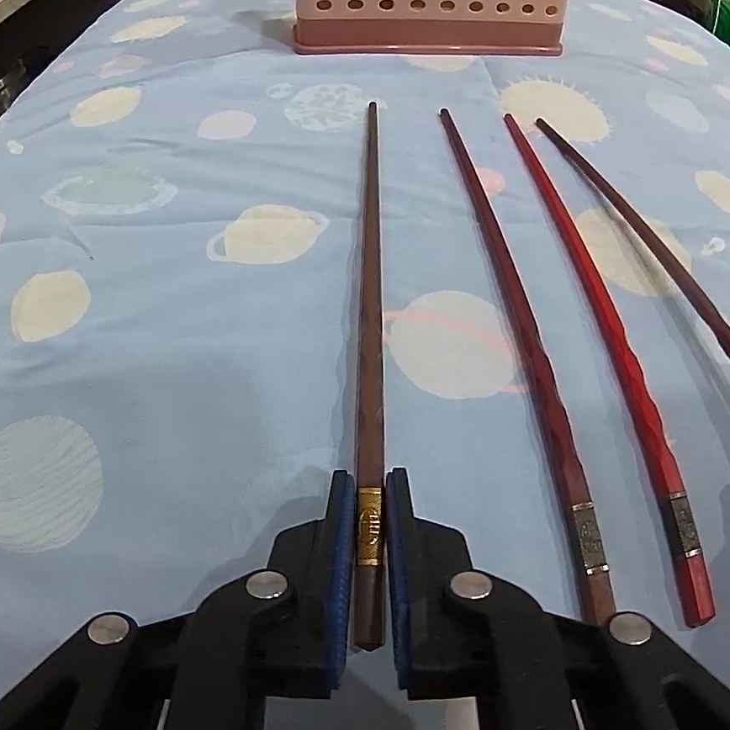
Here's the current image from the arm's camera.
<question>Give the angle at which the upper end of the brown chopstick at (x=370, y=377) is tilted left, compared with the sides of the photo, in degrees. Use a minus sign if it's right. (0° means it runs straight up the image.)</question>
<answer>0</answer>
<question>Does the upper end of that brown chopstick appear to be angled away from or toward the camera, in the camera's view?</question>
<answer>away</answer>
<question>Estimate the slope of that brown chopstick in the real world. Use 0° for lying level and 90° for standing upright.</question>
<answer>3 degrees</answer>
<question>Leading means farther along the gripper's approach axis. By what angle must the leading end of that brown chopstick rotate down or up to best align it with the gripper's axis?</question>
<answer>turn it 37 degrees down</answer>
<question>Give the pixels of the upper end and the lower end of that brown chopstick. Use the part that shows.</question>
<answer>(x=371, y=103) and (x=368, y=651)</answer>
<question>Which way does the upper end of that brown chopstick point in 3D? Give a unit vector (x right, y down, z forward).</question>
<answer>[0.01, -0.81, 0.58]</answer>
